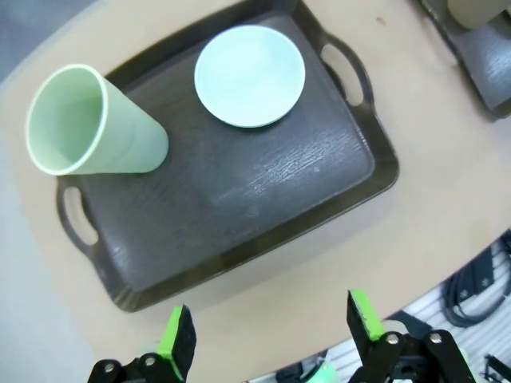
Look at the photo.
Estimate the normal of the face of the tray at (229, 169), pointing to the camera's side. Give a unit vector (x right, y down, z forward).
x=-0.06, y=0.03, z=-1.00
